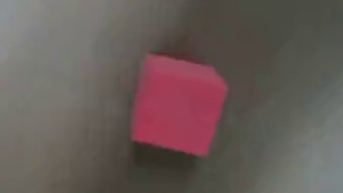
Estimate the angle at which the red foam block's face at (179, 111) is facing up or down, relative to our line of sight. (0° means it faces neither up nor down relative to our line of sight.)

24° down

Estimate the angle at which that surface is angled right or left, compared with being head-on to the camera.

8° right

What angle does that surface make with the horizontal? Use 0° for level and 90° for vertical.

3°

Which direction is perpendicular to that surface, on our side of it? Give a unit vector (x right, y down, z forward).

(0.11, 0.36, -0.93)

